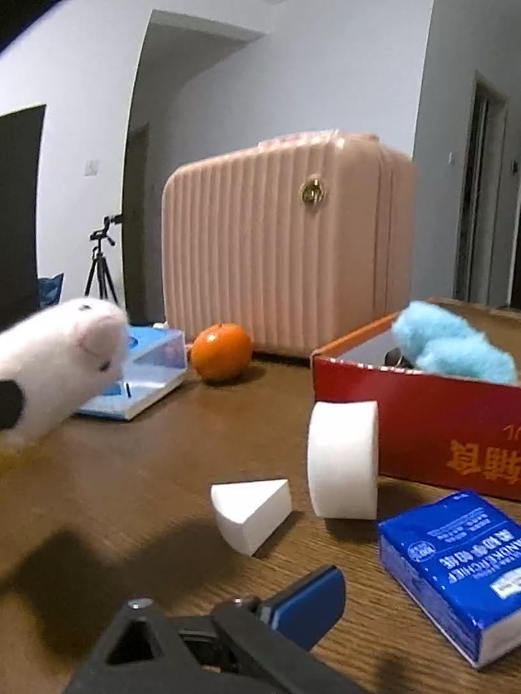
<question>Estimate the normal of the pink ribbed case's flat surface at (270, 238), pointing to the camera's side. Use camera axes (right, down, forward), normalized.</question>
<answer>(-0.66, 0.24, -0.71)</answer>
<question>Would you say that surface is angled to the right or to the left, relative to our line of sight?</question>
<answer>left</answer>
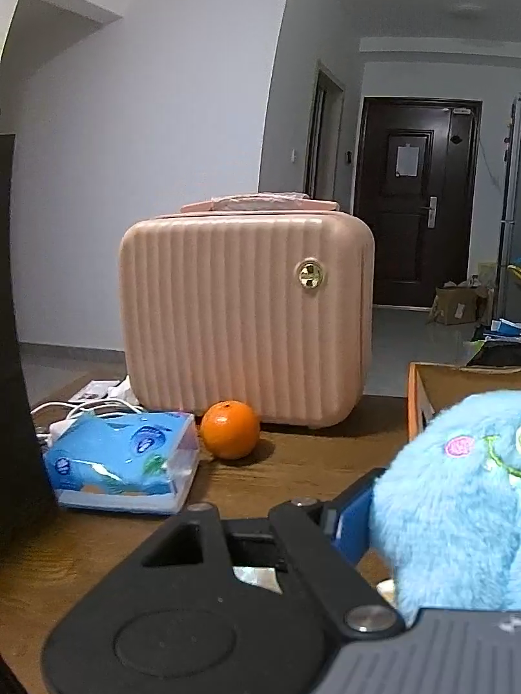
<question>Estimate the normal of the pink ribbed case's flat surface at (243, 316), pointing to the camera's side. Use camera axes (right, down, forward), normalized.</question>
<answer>(-0.36, 0.26, -0.90)</answer>
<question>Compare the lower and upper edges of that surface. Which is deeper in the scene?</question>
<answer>the lower edge</answer>
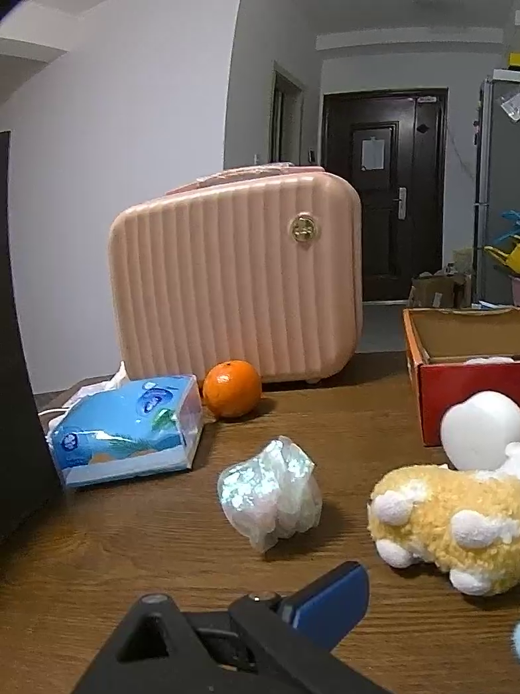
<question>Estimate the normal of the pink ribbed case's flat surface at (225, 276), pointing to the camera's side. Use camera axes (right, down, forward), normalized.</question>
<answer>(-0.28, 0.27, -0.92)</answer>
